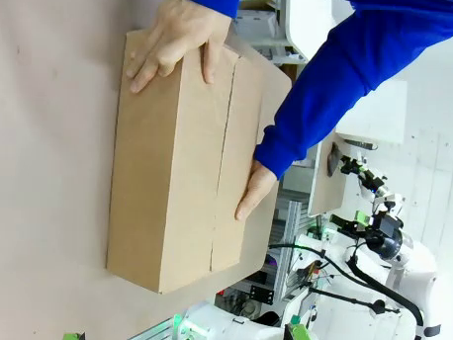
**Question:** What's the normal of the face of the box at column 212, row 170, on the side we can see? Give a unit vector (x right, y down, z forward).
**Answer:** [0.88, 0.14, -0.46]

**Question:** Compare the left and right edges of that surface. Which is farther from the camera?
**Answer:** Right

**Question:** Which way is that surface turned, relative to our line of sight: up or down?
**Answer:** Down

